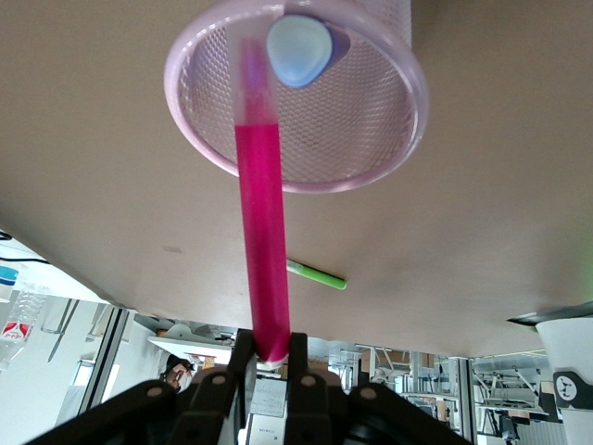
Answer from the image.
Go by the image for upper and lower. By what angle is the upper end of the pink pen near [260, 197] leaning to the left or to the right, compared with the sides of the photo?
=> 4 deg left
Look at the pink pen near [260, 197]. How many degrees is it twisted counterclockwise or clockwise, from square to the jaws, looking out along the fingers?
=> 0 deg
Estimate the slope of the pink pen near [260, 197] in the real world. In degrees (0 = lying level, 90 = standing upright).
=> 35 deg
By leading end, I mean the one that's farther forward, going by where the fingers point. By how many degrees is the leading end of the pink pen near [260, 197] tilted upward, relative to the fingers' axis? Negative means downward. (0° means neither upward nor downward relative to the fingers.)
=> -68
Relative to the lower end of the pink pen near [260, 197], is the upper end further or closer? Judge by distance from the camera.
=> Closer
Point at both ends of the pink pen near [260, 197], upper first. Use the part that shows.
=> [248, 18] and [272, 364]
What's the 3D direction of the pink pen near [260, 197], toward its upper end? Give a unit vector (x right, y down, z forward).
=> (-0.02, -0.88, -0.48)
